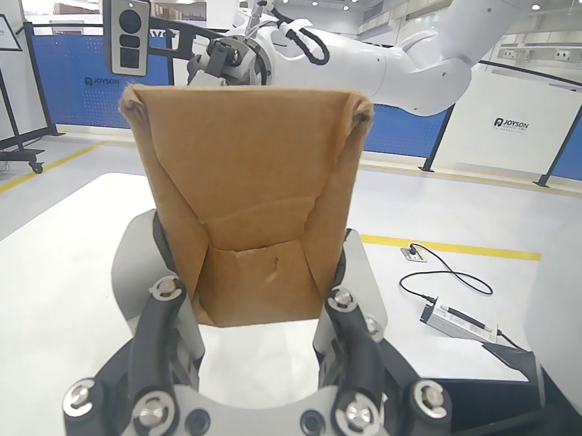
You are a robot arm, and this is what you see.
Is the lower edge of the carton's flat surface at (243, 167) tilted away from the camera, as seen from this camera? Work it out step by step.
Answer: Normal (right, down, forward): x=0.18, y=0.48, z=-0.86
Result: yes
